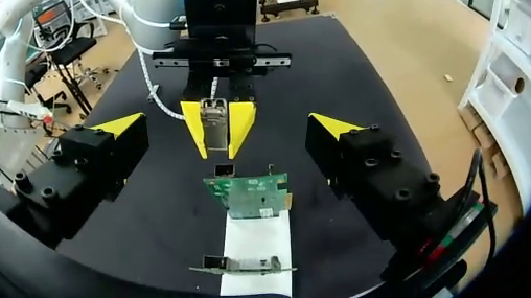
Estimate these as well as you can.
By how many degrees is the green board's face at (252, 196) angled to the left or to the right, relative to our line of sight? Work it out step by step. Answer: Normal (right, down, forward): [0.07, 0.82, -0.56]
Result: 3° right
